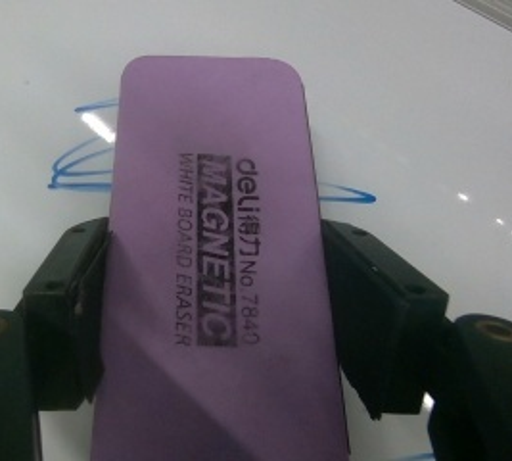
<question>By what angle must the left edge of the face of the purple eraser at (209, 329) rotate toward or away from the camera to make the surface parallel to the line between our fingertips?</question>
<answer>Turn it toward the camera by 2°.</answer>
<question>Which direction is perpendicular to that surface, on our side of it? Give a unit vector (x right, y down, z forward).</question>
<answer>x=0.16, y=-0.26, z=-0.95</answer>
